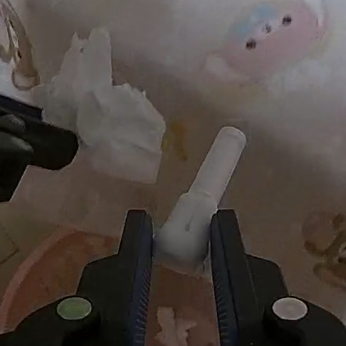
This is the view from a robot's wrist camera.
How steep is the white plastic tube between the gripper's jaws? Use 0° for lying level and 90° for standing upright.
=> 9 deg.
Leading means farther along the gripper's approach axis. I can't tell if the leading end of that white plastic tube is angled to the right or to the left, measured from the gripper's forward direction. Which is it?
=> Right.
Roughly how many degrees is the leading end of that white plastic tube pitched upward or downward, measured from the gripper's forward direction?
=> Up by 29 deg.
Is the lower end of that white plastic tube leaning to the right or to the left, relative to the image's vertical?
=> Left.
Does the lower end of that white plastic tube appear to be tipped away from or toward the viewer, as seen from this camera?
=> Toward.
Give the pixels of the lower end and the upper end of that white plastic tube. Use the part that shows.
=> column 175, row 267 and column 233, row 126
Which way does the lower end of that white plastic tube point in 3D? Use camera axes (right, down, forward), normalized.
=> [-0.36, 0.74, -0.57]
